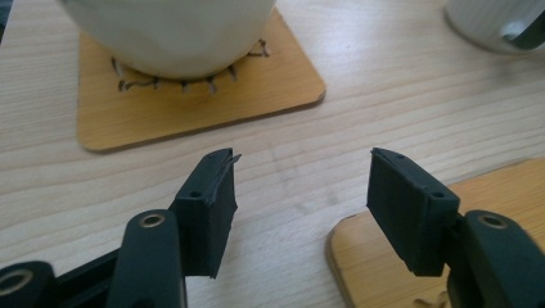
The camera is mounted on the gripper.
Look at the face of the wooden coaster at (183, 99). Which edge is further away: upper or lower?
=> Upper.
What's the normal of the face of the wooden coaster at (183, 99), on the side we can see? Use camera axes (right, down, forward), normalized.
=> x=0.06, y=-0.54, z=-0.84
